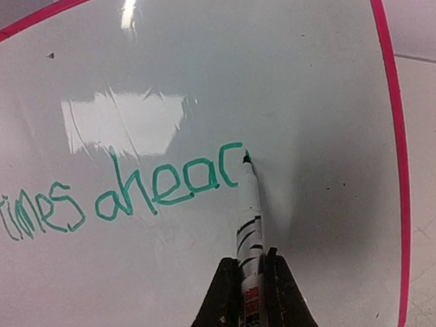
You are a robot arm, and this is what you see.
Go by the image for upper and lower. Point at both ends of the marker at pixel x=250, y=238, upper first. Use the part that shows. x=247, y=150 and x=255, y=326
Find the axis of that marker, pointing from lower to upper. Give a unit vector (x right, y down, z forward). x=0.07, y=-0.45, z=0.89
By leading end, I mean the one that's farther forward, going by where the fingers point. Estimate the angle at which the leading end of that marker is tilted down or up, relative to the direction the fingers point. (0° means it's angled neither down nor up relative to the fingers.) Down by 7°.
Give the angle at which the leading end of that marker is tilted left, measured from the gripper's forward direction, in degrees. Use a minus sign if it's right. 2
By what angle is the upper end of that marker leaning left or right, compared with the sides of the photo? Left by 3°.
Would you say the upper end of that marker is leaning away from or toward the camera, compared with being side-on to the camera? Away.
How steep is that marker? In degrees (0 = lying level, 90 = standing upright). 27°.
